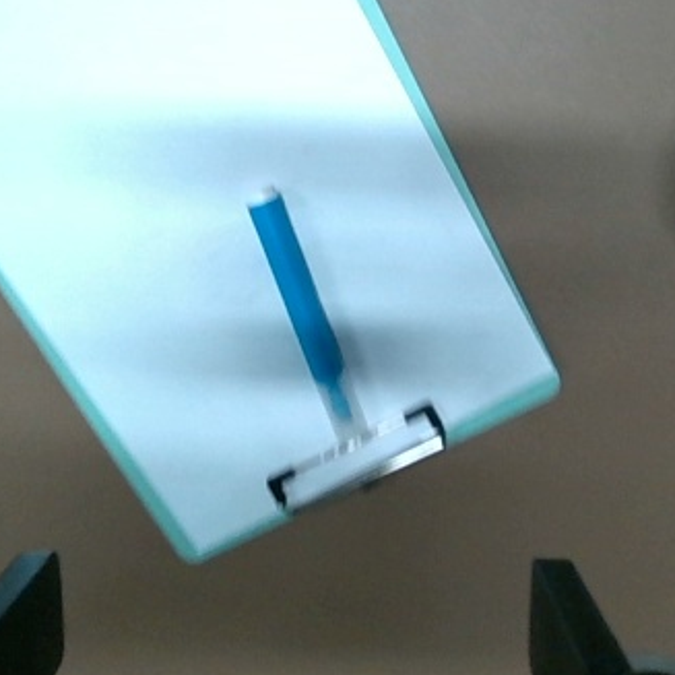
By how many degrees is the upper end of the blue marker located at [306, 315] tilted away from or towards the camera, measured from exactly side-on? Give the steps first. Ends: upper [261, 193]; lower [352, 437]
Axis, lower to upper (right, down, forward): x=-0.32, y=-0.86, z=-0.39
Result: 21° towards.
